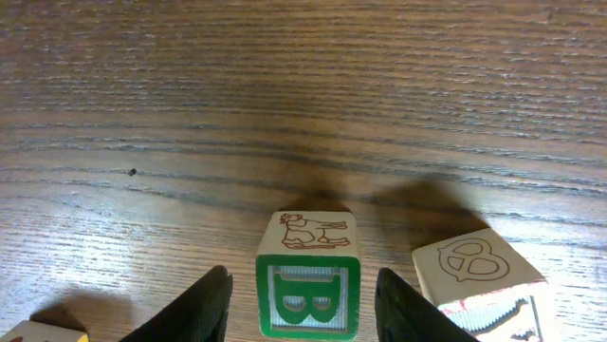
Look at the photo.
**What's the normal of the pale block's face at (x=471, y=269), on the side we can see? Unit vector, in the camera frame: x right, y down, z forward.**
(-0.32, -0.89, -0.33)

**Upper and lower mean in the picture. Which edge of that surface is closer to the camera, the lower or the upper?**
the lower edge

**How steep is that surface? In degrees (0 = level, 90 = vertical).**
83 degrees

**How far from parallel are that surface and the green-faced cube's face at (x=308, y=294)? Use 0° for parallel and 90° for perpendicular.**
82 degrees

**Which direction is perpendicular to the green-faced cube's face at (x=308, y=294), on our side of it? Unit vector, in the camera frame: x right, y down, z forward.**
(-0.08, 0.23, -0.97)

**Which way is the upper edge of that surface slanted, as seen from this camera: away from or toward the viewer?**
toward the viewer

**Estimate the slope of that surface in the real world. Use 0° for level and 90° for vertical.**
1 degree

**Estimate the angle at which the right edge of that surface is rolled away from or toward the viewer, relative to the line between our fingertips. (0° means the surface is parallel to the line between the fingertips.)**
toward the viewer by 5 degrees

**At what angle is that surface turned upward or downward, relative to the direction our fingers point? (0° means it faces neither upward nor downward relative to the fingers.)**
upward by 11 degrees

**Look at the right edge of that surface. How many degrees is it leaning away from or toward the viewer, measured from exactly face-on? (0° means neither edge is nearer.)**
toward the viewer by 4 degrees

